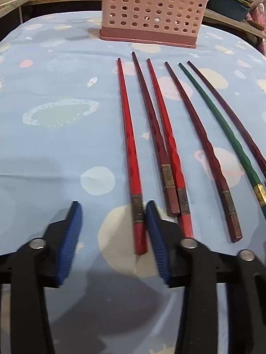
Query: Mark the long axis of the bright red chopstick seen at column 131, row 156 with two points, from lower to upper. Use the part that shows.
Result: column 141, row 254 and column 118, row 58
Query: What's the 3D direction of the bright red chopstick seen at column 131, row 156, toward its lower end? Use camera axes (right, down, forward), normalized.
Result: x=0.10, y=0.87, z=-0.49
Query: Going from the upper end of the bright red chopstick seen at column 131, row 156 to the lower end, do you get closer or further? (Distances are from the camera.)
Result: closer
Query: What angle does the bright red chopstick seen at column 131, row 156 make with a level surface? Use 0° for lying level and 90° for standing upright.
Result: 0°
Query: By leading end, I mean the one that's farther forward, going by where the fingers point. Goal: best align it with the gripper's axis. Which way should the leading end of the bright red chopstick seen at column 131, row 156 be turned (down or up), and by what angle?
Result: turn it 38° down
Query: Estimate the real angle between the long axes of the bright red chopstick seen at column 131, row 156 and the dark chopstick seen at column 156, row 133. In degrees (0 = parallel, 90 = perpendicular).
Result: 1°
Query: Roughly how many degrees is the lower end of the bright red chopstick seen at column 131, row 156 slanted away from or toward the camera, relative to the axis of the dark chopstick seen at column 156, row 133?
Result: 1° away
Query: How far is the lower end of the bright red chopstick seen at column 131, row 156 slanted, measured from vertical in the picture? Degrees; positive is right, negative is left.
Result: 7
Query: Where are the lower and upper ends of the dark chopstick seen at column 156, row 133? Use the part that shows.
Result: column 174, row 216 and column 132, row 52
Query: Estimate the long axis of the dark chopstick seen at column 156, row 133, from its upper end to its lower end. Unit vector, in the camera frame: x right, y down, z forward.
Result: x=0.10, y=0.86, z=-0.50
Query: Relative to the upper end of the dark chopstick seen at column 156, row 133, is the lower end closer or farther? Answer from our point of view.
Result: closer
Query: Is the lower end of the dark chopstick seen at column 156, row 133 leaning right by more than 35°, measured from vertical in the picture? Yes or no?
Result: no
